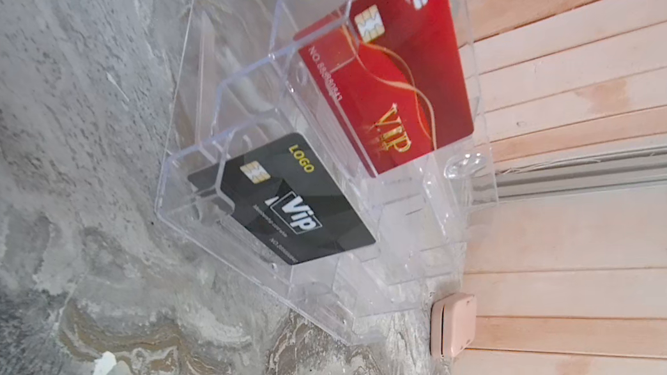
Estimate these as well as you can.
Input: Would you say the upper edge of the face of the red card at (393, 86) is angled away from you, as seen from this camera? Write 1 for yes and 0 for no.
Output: 0
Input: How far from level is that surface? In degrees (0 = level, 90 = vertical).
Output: 73°
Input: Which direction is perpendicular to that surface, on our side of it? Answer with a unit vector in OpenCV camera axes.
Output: x=0.11, y=0.79, z=-0.60
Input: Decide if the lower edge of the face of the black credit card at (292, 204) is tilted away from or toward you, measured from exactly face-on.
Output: away
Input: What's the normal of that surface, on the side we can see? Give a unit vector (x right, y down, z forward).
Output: x=0.02, y=0.82, z=-0.58
